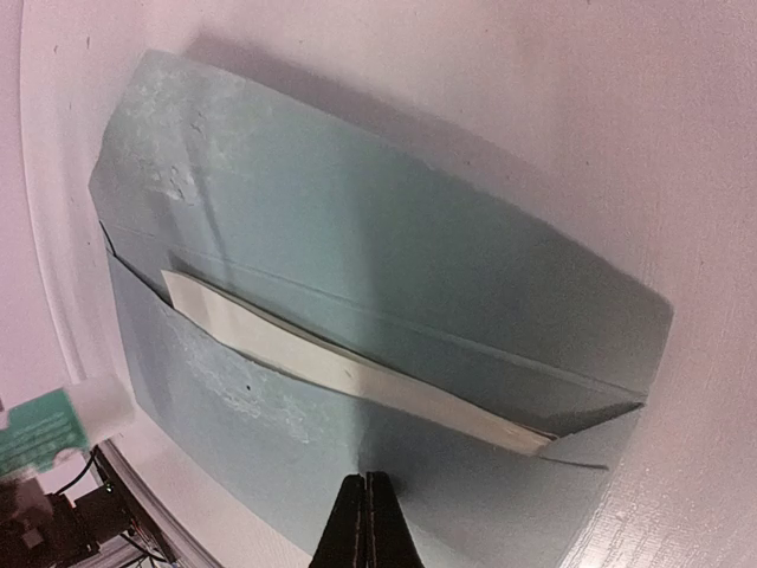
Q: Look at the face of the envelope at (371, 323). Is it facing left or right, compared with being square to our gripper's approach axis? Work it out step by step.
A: Normal (right, down, forward): x=-0.58, y=0.28, z=-0.77
Fingers: x=-0.03, y=-0.44, z=0.90
Result: Left.
